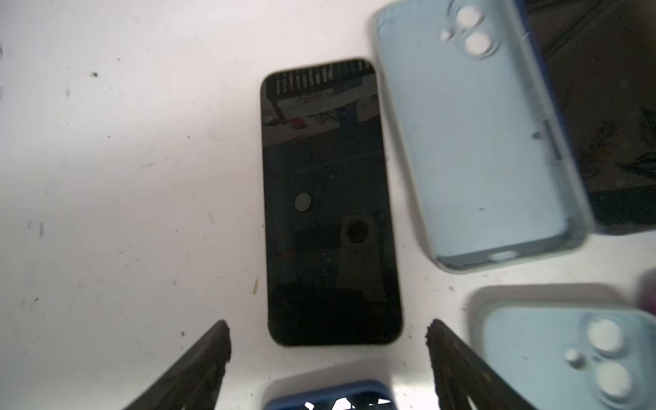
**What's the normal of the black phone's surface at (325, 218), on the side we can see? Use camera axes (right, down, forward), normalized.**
x=-0.13, y=-0.12, z=-0.98

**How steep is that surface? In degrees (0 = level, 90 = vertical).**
1°

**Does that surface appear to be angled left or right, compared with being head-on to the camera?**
left

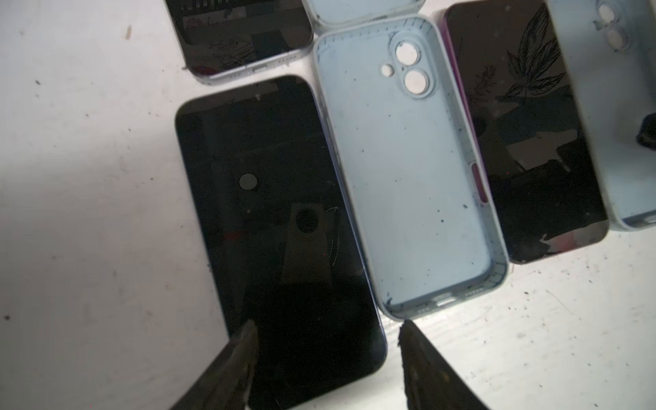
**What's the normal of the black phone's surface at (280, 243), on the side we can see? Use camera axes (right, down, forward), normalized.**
x=0.12, y=-0.09, z=-0.99

